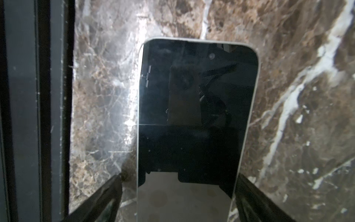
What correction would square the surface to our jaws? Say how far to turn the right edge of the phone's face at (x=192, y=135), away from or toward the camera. turn it away from the camera by 1 deg
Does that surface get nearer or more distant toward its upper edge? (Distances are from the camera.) nearer
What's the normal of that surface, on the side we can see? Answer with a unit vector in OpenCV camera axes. [-0.01, 0.22, -0.97]
